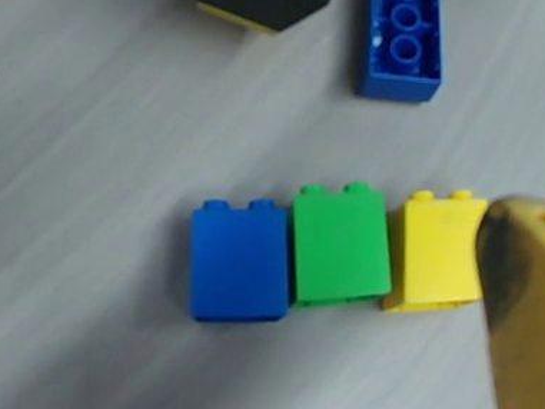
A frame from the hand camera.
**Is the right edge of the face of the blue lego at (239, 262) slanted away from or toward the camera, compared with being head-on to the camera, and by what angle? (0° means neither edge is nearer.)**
0 deg.

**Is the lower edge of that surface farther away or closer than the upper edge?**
Closer.

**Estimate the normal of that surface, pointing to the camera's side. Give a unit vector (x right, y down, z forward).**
[0.05, -0.25, -0.97]

